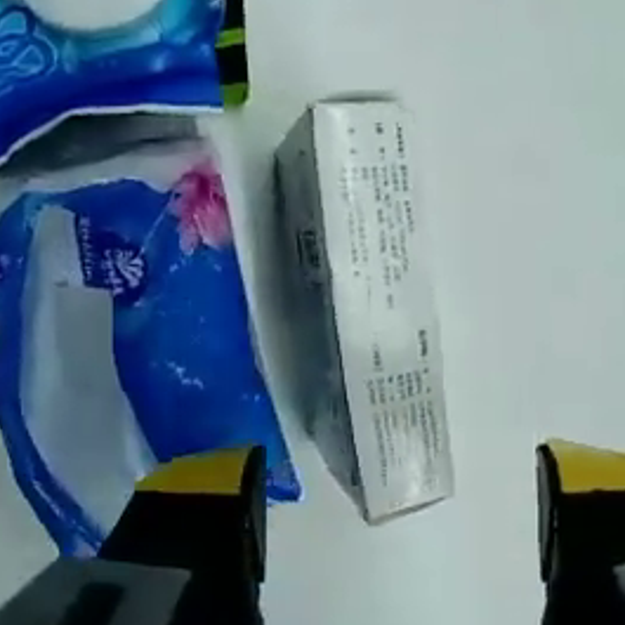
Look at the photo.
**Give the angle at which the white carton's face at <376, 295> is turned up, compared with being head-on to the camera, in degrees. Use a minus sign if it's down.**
-6

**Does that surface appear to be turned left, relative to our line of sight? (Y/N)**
N

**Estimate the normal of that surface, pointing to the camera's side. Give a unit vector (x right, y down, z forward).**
(0.20, 0.14, -0.97)

